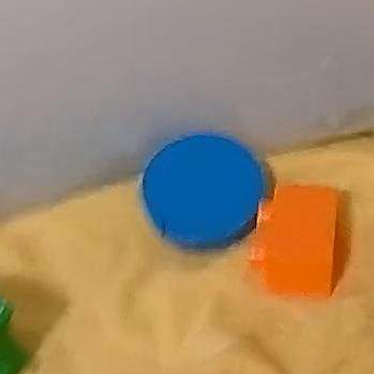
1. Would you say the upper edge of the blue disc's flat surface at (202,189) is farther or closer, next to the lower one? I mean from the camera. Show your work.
Normal (right, down, forward): [-0.10, -0.47, -0.88]
Result: Farther
